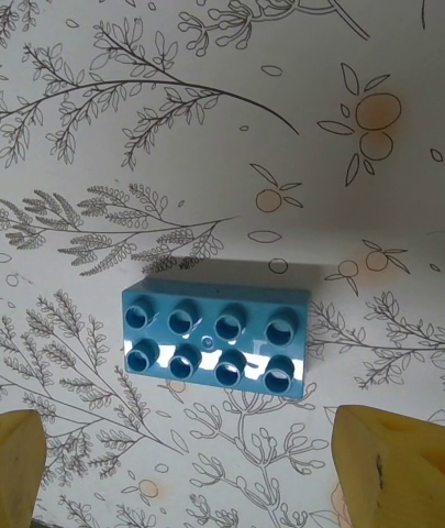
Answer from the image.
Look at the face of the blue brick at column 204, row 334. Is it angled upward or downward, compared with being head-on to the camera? down
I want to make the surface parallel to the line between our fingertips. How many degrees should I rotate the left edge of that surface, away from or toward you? turn it toward me by 20 degrees
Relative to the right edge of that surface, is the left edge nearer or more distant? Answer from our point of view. more distant
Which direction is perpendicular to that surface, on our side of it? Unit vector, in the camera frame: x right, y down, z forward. x=-0.25, y=0.22, z=-0.94
